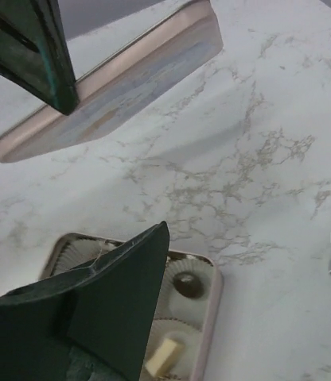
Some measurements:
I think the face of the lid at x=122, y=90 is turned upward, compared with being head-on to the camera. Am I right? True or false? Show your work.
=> Normal (right, down, forward): x=0.57, y=0.82, z=0.03
Result: false
